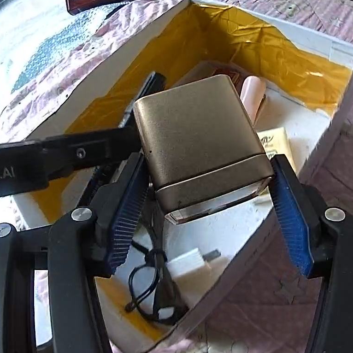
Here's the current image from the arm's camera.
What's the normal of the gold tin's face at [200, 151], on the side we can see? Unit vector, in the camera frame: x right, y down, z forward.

(-0.17, -0.25, -0.95)

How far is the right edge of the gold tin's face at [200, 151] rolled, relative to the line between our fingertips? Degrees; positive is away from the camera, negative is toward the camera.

-4

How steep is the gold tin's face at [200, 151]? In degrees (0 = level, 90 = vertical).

9 degrees

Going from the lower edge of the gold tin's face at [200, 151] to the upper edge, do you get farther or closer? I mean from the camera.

farther

